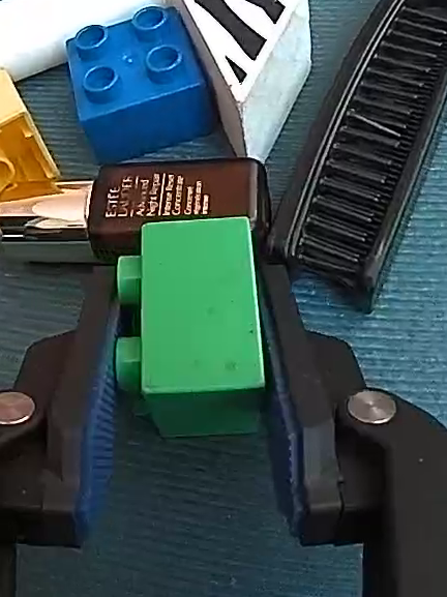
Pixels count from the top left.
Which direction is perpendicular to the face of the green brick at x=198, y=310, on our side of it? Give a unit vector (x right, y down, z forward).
x=-0.03, y=-0.46, z=-0.89
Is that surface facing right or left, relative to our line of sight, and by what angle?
4 deg left.
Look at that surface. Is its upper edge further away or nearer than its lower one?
Further away.
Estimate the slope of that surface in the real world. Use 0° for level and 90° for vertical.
5 deg.
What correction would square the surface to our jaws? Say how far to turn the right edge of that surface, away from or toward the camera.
Turn it 5 deg away from the camera.
